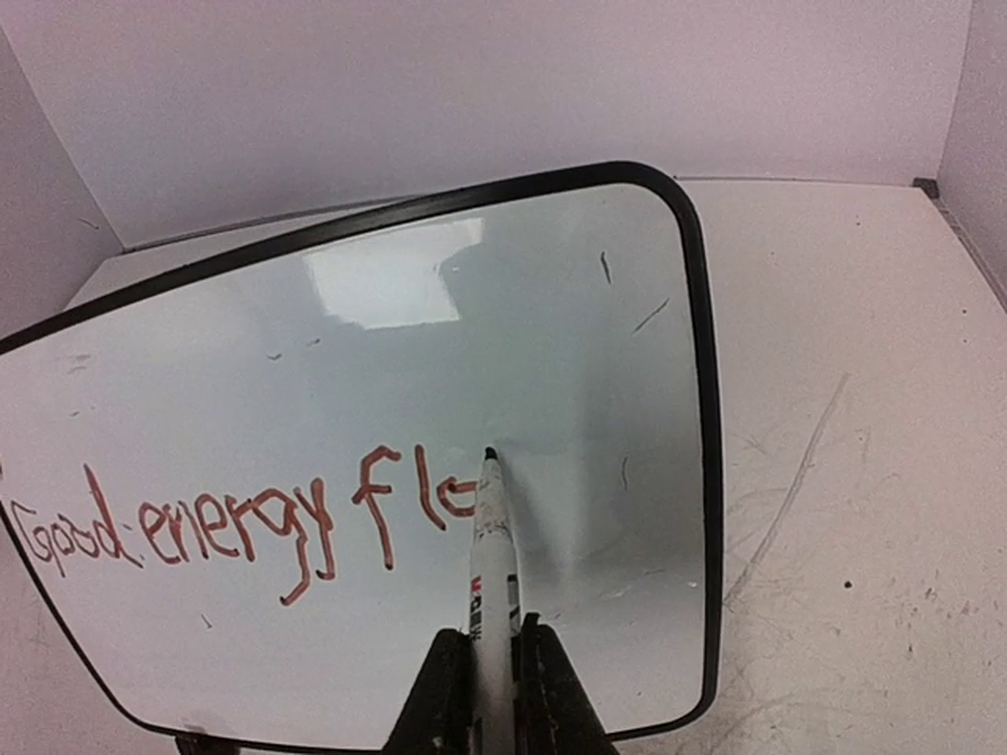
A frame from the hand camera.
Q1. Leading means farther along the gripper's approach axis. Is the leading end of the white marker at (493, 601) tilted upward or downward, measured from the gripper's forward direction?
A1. Downward.

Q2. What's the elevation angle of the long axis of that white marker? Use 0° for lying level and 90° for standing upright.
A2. 29°.

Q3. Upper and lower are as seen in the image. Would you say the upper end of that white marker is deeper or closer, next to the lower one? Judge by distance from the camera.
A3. Deeper.

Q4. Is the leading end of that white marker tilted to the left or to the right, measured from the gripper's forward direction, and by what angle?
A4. 0°.

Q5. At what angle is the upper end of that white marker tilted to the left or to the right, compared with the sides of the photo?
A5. 1° to the left.

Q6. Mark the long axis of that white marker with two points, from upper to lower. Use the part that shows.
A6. (491, 449) and (494, 754)

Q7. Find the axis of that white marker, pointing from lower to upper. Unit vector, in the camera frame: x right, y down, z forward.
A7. (-0.03, -0.31, 0.95)

